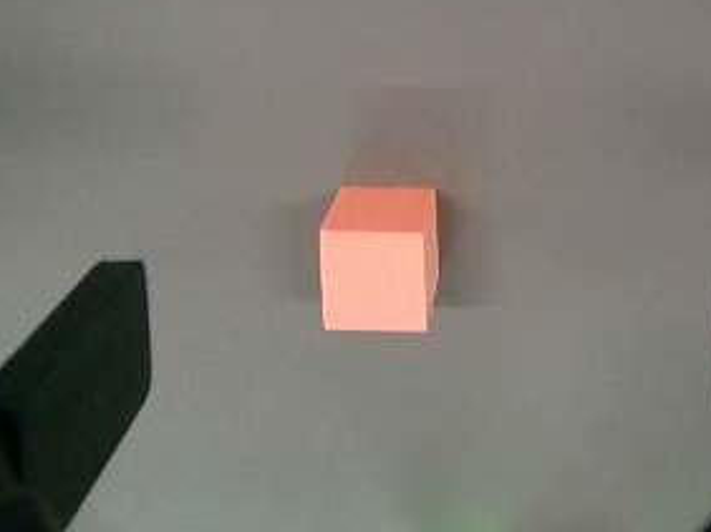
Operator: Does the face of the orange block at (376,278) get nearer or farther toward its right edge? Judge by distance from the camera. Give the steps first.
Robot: Normal (right, down, forward): [-0.16, 0.48, -0.86]
Result: Nearer
